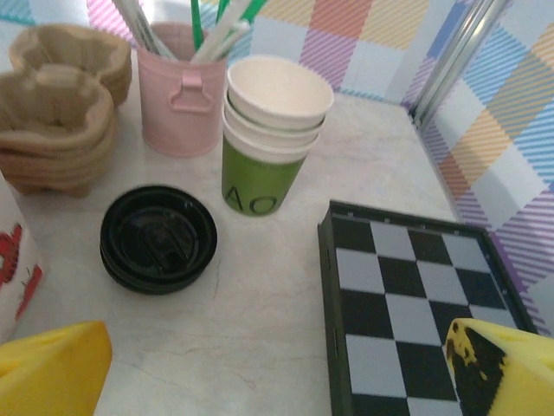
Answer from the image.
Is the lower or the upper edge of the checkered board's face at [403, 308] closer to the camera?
Lower.
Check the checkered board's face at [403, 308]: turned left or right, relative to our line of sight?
Right.
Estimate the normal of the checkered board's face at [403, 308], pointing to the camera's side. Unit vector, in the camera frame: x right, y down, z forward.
x=0.22, y=-0.66, z=-0.72
